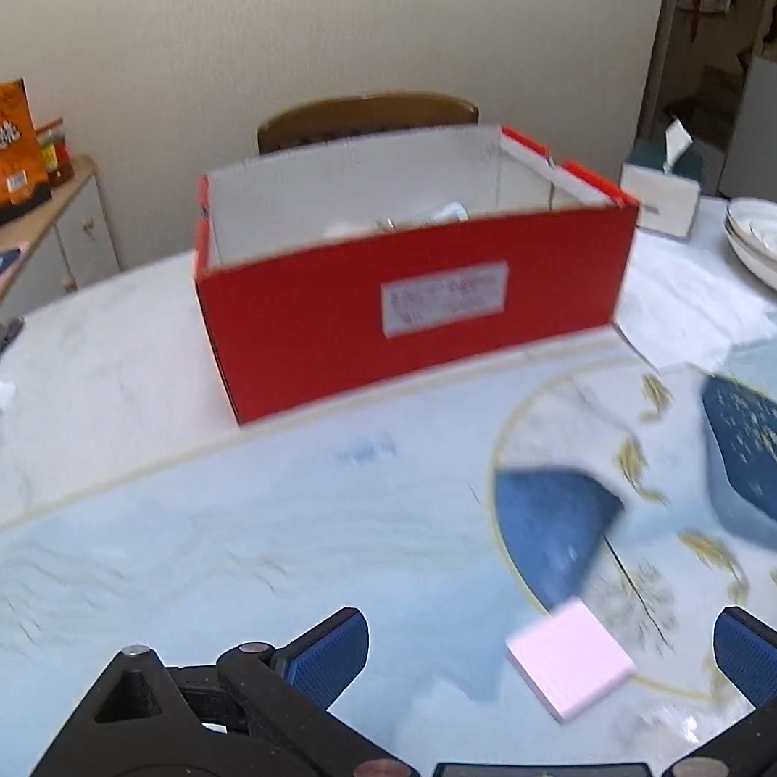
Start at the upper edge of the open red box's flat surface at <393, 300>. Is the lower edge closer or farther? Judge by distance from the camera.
Farther.
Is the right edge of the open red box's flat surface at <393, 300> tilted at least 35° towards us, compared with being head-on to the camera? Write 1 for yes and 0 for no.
0
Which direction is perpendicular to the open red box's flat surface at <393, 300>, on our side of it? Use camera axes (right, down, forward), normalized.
x=0.31, y=0.64, z=-0.71
